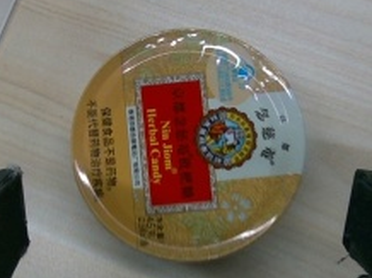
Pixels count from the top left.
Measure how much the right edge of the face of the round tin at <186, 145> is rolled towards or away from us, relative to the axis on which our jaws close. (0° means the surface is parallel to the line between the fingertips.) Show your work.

Normal (right, down, forward): [0.04, -0.14, -0.99]
Line between the fingertips: [0.99, 0.01, 0.10]
Result: 3° towards us

